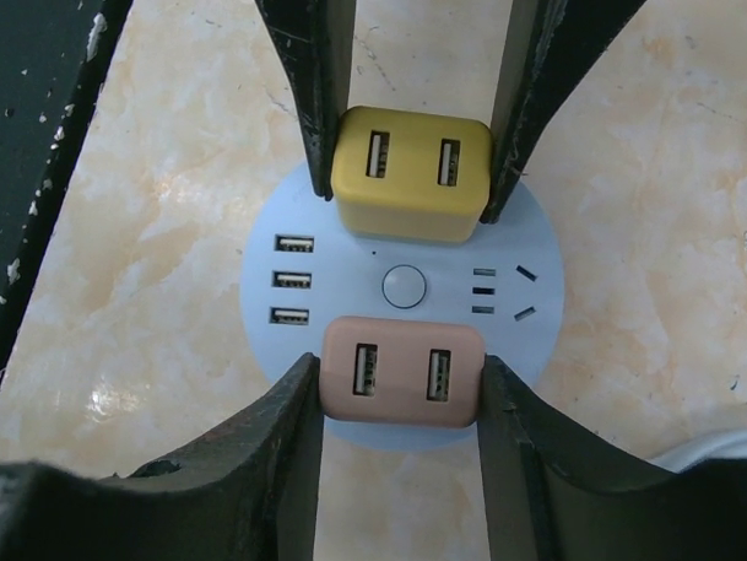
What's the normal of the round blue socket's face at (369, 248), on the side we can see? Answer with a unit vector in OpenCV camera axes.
(-0.04, -0.09, -1.00)
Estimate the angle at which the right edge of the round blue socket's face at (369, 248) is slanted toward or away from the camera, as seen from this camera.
2° toward.
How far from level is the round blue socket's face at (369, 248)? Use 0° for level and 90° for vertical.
1°.
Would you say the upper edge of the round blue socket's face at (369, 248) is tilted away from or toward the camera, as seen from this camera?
Away.
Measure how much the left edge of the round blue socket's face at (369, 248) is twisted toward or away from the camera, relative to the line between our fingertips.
2° toward.
